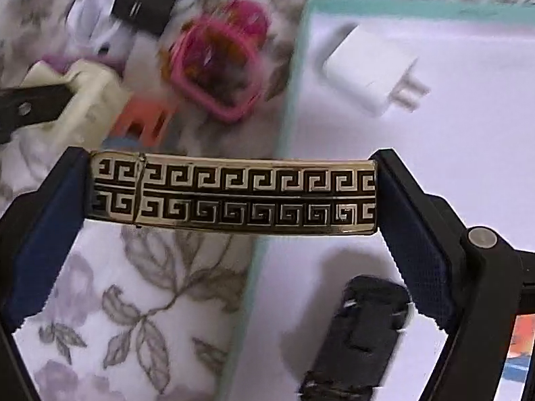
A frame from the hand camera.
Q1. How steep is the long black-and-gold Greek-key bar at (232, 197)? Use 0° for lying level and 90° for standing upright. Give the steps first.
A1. Ends: right (378, 201); left (87, 179)
Axis, left to right (right, down, forward): [1.00, 0.06, -0.01]
Up: [-0.15, -0.27, -0.95]
Result: 9 degrees.

